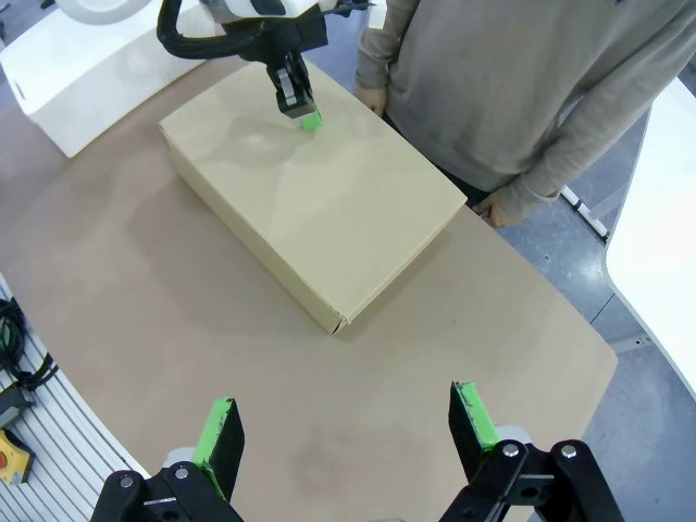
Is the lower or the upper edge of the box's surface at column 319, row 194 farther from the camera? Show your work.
Normal (right, down, forward): x=0.13, y=-0.31, z=-0.94
Result: upper
